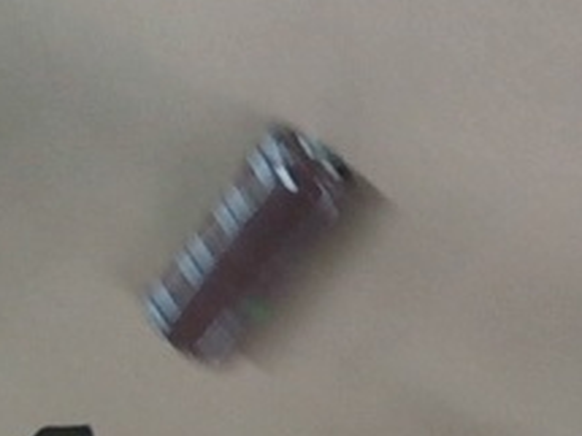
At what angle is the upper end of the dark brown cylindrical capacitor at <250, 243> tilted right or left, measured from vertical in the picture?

Right by 35°.

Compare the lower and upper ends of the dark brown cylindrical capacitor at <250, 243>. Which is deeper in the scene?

Lower.

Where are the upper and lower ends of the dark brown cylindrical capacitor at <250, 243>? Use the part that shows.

<320, 143> and <177, 348>

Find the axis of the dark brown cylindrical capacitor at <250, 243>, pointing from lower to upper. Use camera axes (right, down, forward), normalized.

x=0.55, y=-0.80, z=-0.23

